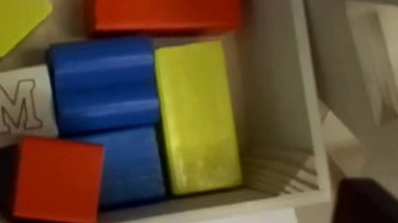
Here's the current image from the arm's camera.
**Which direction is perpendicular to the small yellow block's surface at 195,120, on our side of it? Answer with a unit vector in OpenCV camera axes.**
x=0.32, y=-0.04, z=-0.95

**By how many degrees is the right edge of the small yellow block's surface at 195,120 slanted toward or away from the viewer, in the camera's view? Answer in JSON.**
{"direction": "away", "degrees": 18}

